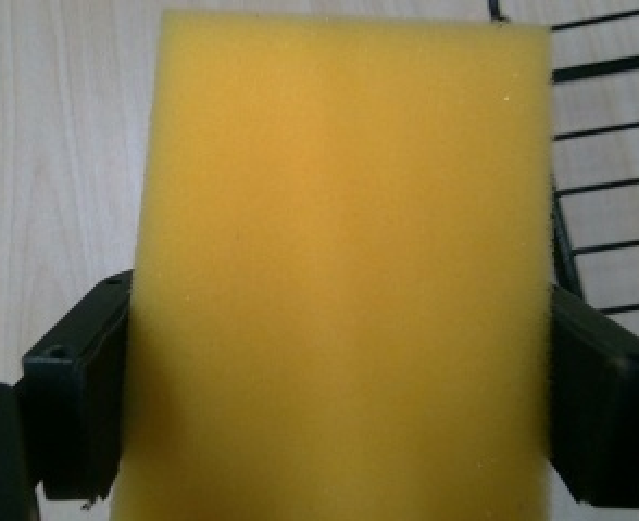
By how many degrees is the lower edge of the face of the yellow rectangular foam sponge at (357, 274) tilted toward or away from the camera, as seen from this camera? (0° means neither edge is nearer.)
3 deg toward the camera
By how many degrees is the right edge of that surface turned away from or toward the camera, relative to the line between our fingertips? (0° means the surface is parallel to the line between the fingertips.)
2 deg toward the camera
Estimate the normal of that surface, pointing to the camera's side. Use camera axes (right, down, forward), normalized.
[0.07, -0.08, -0.99]
